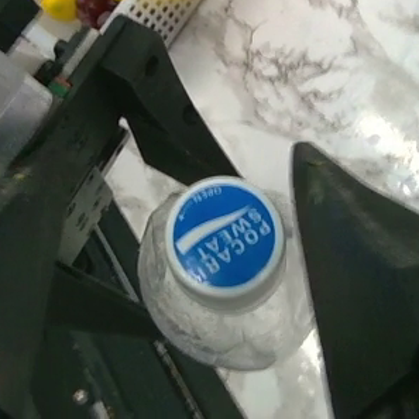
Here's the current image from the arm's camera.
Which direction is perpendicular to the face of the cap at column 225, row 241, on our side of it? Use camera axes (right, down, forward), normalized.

[-0.08, -0.19, -0.98]

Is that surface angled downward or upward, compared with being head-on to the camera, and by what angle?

8° up

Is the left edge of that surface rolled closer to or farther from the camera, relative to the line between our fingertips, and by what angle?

5° farther

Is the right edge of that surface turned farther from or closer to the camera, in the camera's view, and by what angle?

3° closer

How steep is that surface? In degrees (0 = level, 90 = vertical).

28°

